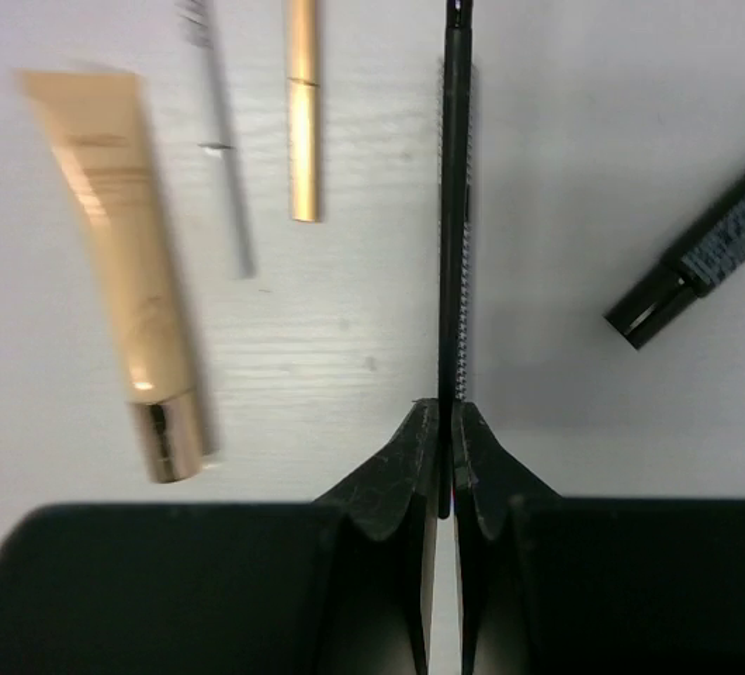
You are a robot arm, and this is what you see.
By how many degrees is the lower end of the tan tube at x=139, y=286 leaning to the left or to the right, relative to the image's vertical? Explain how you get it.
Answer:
Ends: lower x=188, y=477; upper x=85, y=70
Result: Right by 14°
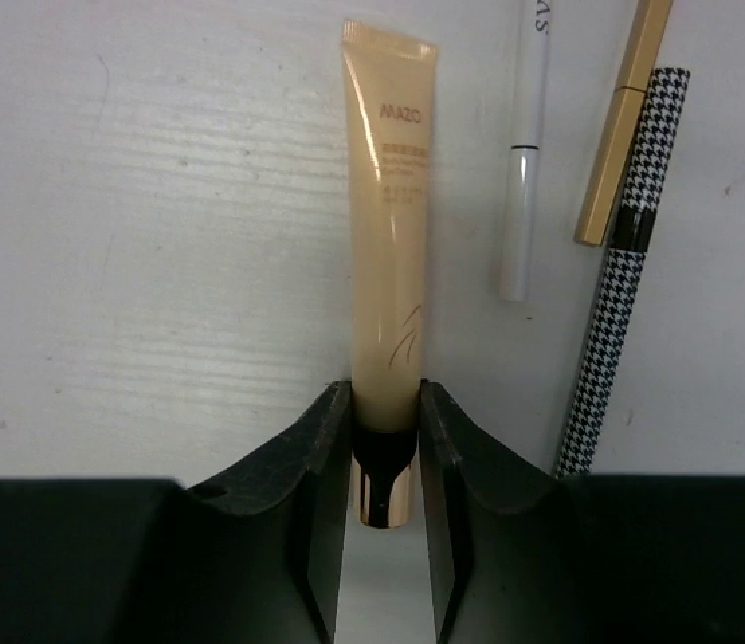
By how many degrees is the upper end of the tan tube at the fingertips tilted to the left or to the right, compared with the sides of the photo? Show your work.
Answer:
Ends: upper x=390, y=20; lower x=385, y=432
Result: Right by 1°
